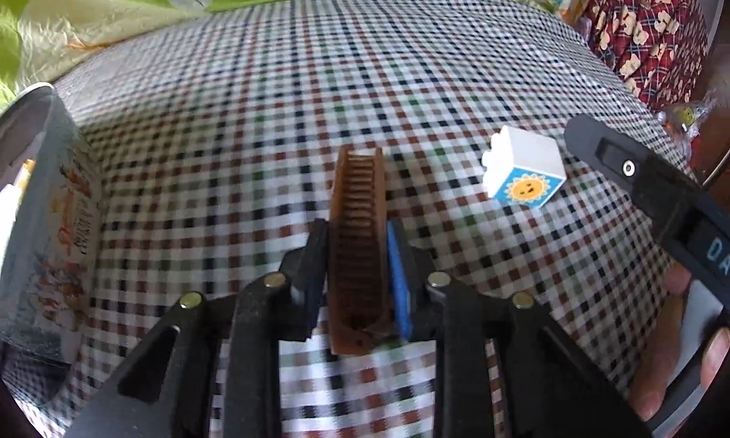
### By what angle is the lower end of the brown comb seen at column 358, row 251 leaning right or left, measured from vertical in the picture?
Left by 1°.

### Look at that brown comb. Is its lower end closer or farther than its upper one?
Closer.

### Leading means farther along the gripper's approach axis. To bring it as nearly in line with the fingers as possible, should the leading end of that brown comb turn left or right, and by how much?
Turn it left by 2°.

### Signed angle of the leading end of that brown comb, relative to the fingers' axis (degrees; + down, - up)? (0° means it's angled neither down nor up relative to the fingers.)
-35

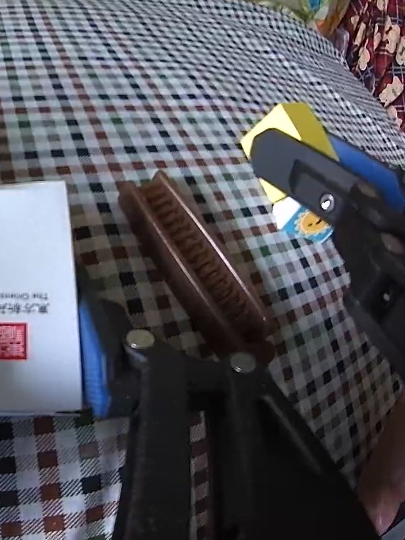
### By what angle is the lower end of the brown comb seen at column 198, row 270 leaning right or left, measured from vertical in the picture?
Right by 35°.

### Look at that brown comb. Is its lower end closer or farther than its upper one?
Closer.

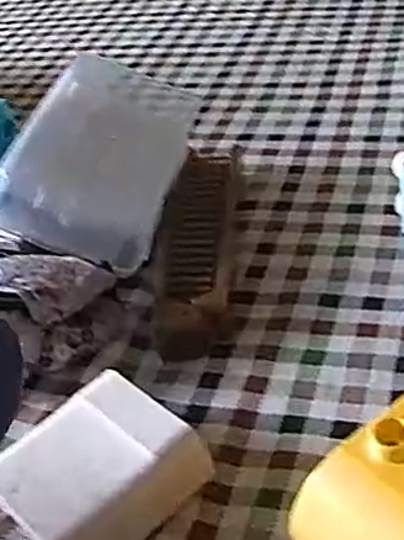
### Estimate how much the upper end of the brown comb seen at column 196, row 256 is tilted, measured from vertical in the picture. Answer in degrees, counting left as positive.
-6

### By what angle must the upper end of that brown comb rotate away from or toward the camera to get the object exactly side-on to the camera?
Turn it toward the camera by 52°.

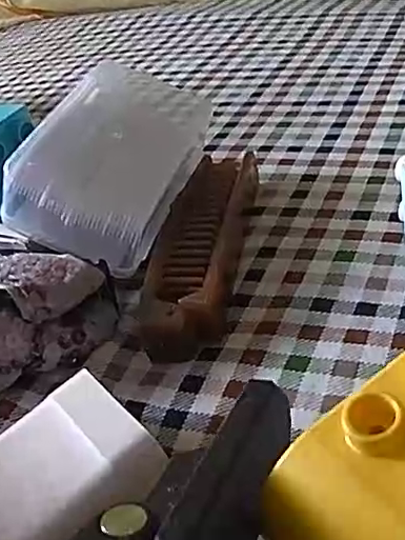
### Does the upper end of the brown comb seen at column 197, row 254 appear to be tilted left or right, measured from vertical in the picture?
Right.

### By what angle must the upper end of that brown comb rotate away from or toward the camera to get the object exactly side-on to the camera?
Turn it toward the camera by 52°.

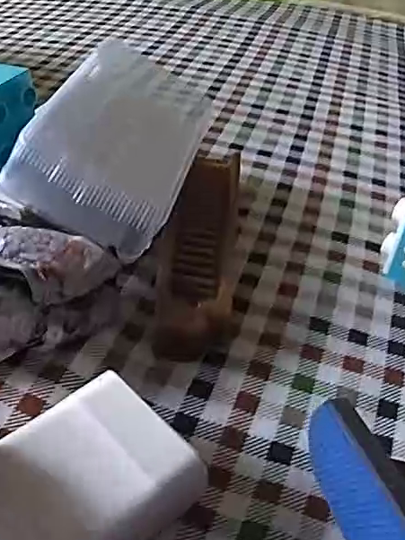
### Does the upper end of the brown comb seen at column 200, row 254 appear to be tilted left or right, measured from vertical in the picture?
Right.

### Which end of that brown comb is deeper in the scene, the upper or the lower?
Upper.

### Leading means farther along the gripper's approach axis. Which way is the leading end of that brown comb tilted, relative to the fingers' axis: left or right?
Right.

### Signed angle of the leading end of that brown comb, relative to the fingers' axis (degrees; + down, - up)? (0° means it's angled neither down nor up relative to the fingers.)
-26

